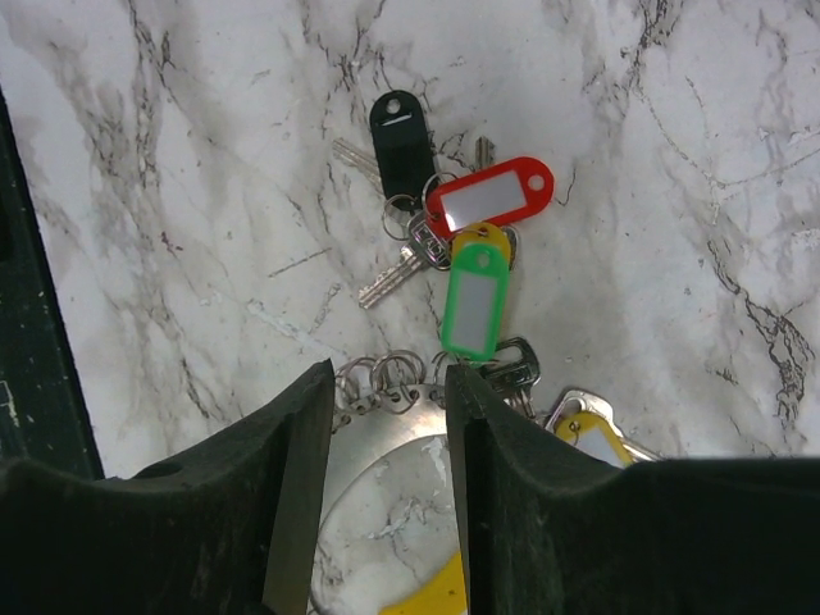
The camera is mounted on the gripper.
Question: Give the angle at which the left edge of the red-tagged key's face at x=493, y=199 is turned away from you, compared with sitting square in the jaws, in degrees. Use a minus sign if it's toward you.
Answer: 9

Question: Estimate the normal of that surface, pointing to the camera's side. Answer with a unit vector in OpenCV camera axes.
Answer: (-0.14, 0.06, -0.99)

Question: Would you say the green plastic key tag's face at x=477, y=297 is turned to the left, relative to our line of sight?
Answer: yes

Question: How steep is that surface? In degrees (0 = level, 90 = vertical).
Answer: 6 degrees

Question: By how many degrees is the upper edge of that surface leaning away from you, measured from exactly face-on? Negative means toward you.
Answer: -8

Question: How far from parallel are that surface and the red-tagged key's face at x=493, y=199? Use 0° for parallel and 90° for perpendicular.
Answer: 11 degrees

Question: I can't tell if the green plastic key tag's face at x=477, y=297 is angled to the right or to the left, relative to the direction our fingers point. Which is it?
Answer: left

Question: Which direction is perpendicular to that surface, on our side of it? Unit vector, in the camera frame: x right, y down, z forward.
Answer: (-0.29, 0.15, -0.94)

